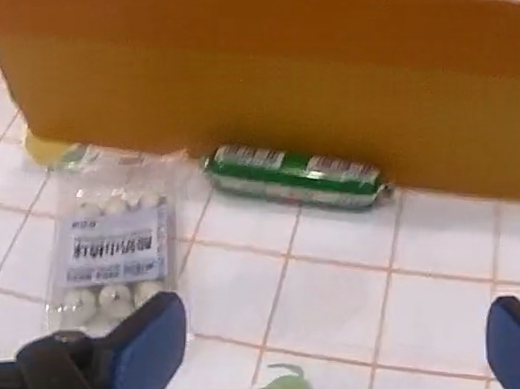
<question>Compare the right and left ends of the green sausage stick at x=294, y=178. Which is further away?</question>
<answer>left</answer>
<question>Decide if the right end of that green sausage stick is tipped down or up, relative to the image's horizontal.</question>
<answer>down</answer>
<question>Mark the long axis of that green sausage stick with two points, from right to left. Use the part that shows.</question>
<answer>x=386, y=192 and x=203, y=165</answer>
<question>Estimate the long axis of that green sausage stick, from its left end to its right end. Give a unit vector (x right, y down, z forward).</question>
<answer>x=0.96, y=0.15, z=-0.22</answer>
